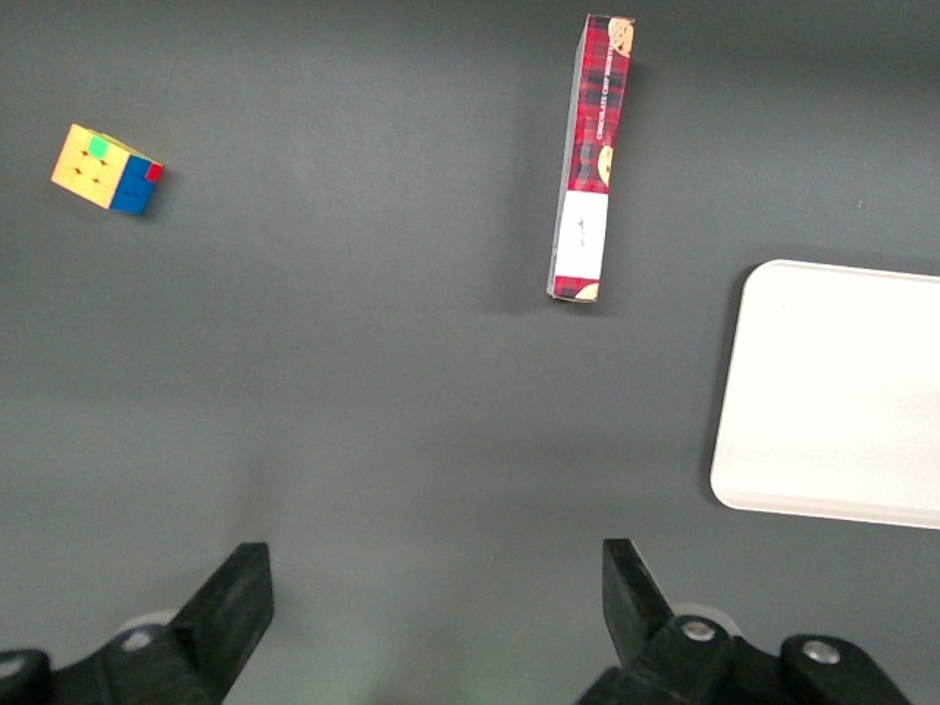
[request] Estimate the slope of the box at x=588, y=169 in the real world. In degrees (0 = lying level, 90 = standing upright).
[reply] 1°
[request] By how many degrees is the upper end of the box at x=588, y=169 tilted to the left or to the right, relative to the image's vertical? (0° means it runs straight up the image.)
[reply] 8° to the right
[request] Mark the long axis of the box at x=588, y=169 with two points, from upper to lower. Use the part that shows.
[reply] x=609, y=16 and x=570, y=300
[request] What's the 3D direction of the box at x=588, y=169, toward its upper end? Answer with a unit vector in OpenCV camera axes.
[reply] (0.11, -0.98, -0.13)
